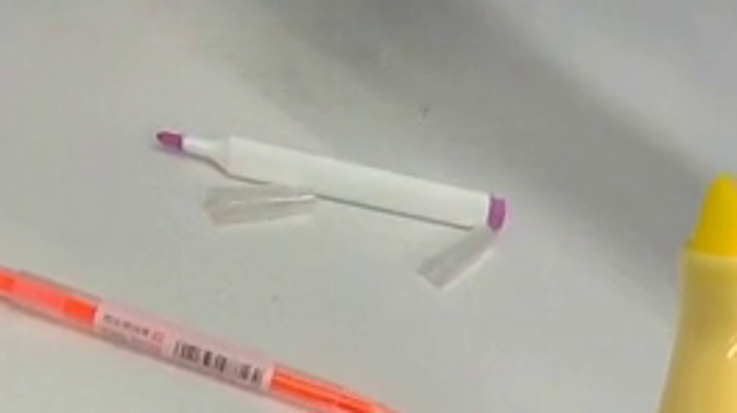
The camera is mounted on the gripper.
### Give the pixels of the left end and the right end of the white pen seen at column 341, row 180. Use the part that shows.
column 157, row 137 and column 505, row 217

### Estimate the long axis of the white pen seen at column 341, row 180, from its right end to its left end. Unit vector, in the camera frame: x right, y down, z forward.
[-0.98, -0.15, -0.16]

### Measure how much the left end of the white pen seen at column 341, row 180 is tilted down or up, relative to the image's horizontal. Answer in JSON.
{"direction": "up", "degrees": 13}

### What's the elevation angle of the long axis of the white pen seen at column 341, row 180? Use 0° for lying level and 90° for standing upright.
1°

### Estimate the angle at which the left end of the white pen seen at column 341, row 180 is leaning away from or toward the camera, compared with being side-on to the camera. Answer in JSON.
{"direction": "toward", "degrees": 8}

